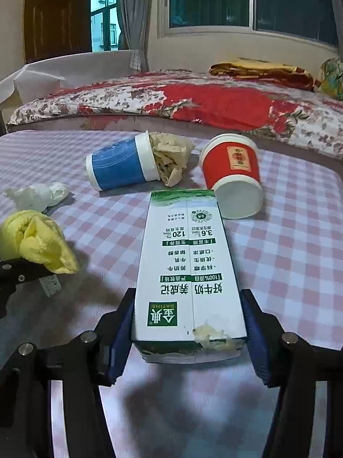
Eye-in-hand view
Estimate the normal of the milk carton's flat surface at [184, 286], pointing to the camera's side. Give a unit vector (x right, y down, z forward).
[-0.07, -0.74, -0.67]
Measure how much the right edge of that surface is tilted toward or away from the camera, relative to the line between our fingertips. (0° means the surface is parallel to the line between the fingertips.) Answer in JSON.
{"direction": "toward", "degrees": 1}
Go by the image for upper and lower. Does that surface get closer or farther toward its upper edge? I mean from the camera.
farther
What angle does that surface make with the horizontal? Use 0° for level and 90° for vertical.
1°
